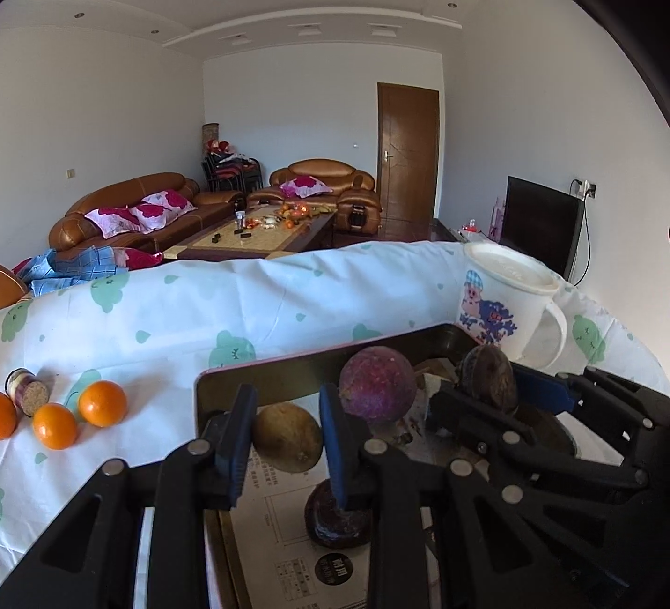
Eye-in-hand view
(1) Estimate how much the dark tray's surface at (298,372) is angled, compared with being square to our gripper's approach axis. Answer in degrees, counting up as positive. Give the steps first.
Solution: Normal (right, down, forward): (0.39, 0.56, -0.73)
Fingers: (-0.17, -0.21, 0.96)
Result: -23
